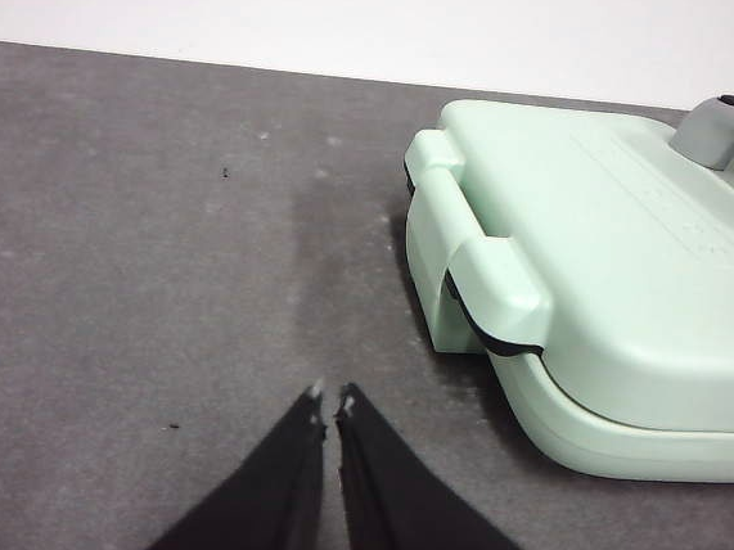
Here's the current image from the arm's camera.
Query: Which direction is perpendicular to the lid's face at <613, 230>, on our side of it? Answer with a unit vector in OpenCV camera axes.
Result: (0.13, -0.80, -0.58)
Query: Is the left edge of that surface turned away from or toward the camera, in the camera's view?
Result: Toward.
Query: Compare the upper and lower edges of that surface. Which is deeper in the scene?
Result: Upper.
